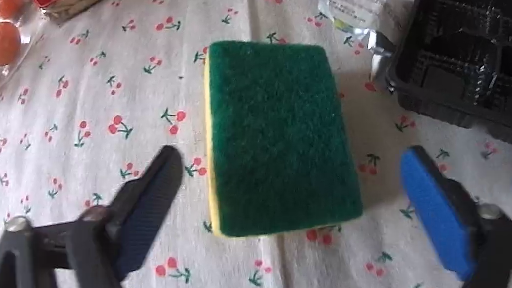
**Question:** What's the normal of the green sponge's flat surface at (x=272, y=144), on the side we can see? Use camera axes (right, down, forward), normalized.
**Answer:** x=0.20, y=-0.30, z=-0.93

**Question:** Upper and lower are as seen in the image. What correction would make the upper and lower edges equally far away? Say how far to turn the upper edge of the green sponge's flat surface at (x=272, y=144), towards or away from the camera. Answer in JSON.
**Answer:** {"turn": "towards", "degrees": 18}

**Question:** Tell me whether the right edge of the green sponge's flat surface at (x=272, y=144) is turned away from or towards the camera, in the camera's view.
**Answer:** Away.

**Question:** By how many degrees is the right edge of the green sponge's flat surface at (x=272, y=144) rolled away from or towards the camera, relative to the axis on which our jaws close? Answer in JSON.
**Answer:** {"direction": "away", "degrees": 16}

